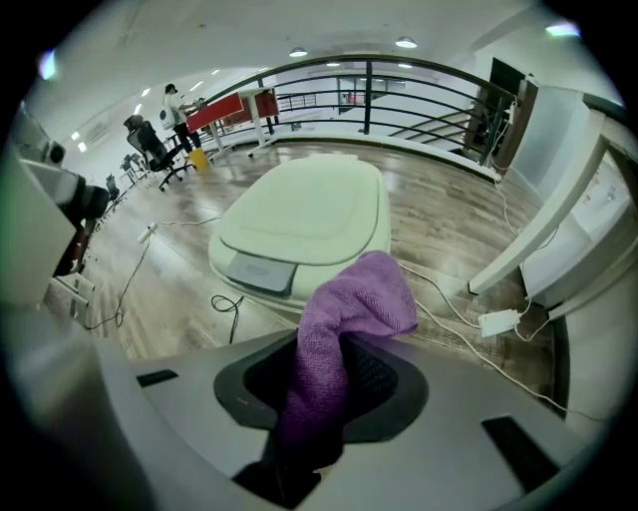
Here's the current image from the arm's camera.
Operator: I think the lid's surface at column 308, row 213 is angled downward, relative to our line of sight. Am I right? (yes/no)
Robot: No.
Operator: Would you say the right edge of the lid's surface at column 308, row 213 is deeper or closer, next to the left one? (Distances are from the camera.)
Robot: Closer.
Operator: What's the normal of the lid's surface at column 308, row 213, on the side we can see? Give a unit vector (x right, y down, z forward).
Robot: (-0.08, -0.58, -0.81)
